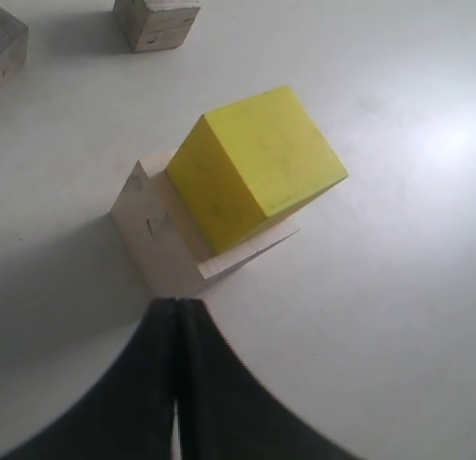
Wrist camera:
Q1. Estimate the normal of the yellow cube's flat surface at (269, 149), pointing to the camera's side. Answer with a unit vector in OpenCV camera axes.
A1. (0.44, -0.38, -0.82)

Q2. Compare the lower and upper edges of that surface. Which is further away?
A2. The upper edge.

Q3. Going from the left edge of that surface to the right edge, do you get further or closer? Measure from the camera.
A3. Further.

